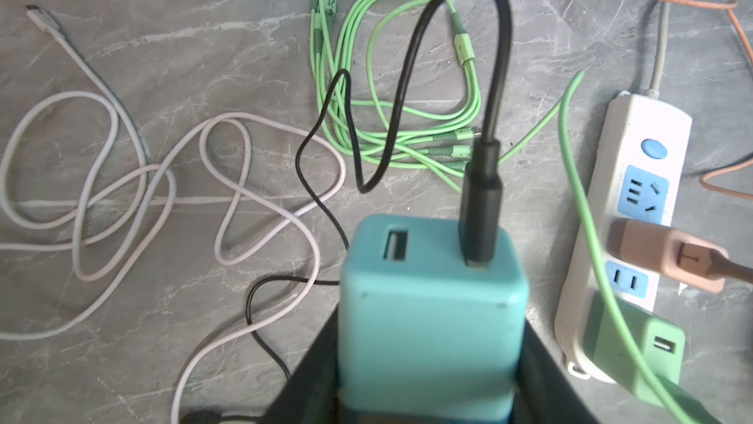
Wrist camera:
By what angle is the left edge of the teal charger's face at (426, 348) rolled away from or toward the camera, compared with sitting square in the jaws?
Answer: 0°.
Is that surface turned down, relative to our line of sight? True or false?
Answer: True.
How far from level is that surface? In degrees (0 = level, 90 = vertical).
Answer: 21°.
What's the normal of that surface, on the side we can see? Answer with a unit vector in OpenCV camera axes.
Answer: (-0.14, 0.43, -0.89)
